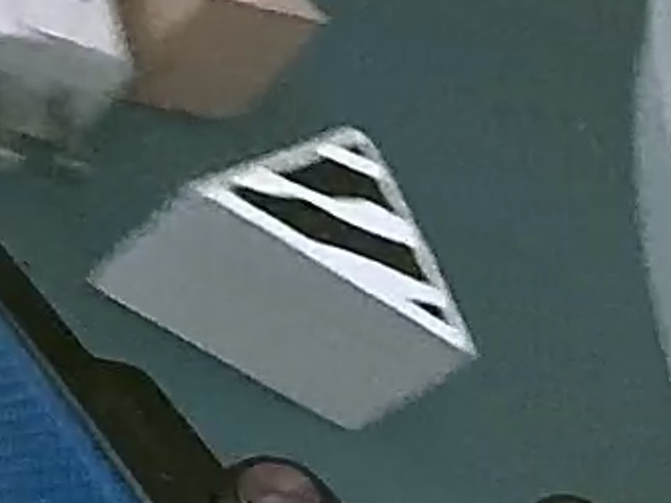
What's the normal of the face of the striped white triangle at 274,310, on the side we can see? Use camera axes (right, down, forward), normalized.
x=-0.02, y=0.75, z=-0.66
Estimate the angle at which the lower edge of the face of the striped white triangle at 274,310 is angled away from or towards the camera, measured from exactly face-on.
Away by 51°
